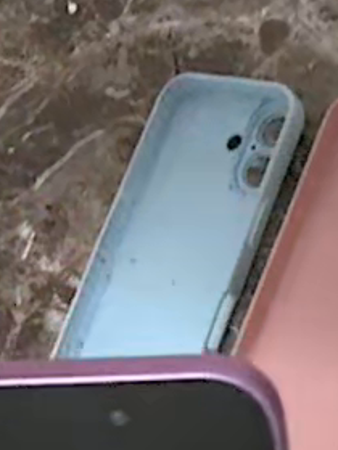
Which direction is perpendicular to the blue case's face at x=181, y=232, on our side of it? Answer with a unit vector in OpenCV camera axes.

[-0.56, -0.44, -0.70]

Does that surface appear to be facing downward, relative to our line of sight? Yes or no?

No

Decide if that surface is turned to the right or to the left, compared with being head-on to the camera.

To the left

